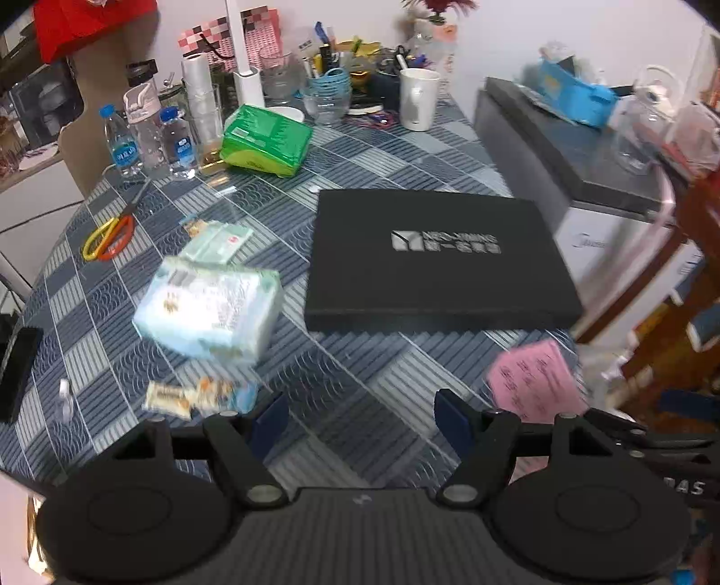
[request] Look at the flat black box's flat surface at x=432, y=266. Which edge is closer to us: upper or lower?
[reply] lower
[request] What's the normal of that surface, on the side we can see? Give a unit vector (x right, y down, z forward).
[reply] x=0.01, y=-0.57, z=-0.82
